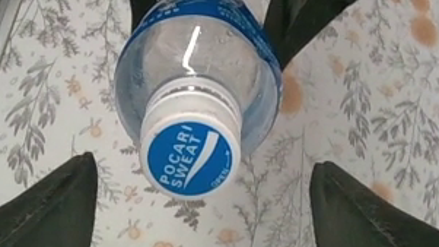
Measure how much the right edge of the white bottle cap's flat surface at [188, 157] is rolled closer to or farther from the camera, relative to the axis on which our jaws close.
Farther from the camera by 1°.
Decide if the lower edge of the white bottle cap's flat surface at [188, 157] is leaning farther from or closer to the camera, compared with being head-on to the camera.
Farther from the camera.
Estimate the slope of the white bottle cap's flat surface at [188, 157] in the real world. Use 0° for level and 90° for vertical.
48°.
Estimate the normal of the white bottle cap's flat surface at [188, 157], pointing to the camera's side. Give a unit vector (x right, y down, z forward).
x=0.02, y=0.42, z=-0.91
